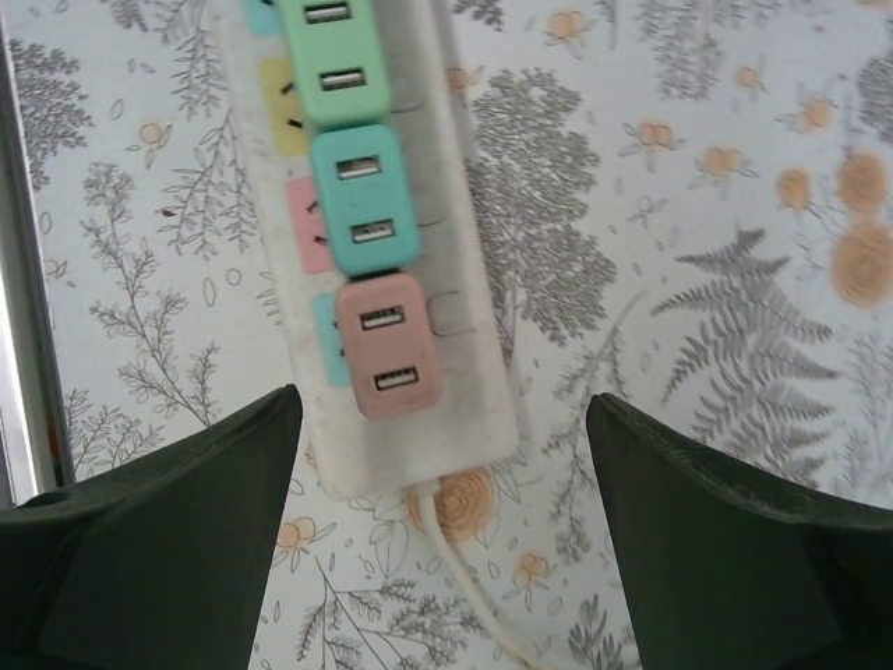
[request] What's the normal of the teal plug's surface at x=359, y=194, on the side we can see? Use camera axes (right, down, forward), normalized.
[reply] [0.18, 0.11, -0.98]
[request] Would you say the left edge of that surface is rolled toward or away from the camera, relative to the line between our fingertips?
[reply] toward the camera
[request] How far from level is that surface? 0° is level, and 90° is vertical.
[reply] 2°
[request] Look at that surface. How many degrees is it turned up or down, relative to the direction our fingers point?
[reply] 44° up
